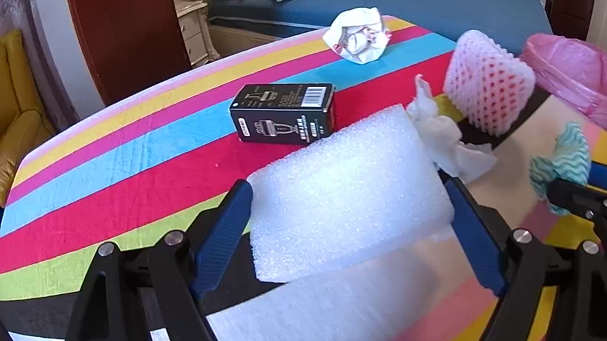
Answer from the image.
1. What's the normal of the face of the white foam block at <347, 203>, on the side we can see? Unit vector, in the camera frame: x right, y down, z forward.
(-0.44, -0.29, -0.85)
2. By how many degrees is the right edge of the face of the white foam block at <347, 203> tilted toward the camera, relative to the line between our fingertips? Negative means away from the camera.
18
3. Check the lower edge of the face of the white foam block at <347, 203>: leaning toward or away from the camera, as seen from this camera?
Toward the camera.
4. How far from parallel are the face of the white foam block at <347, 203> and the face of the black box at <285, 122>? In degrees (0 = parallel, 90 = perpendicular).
66 deg.
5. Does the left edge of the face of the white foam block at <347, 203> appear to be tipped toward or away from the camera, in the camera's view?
Away from the camera.
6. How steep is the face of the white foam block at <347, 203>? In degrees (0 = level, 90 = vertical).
27 deg.
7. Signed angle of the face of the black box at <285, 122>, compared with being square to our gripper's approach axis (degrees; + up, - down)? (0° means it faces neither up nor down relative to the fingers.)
-21
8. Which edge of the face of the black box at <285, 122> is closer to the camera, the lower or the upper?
The upper edge.
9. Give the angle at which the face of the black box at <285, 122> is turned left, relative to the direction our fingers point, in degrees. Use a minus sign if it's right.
6
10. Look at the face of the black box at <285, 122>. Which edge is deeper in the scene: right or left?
The left edge.
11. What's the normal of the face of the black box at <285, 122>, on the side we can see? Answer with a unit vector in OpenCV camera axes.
(-0.21, 0.75, -0.63)
